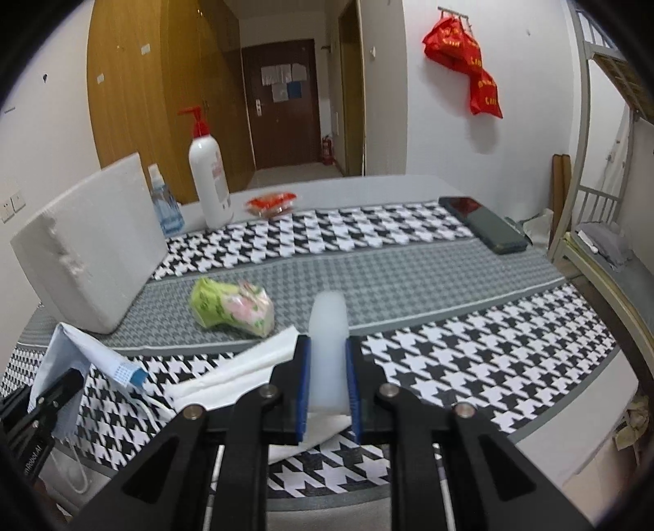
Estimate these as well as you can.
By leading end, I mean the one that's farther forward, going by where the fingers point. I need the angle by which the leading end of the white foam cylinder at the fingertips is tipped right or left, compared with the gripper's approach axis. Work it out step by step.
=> Ends: upper [327, 291]; lower [331, 415]
Axis, lower to upper (right, down, forward): [-0.01, -0.51, 0.86]
Fingers: [0.00, -0.21, 0.98]
Result: 1 degree left
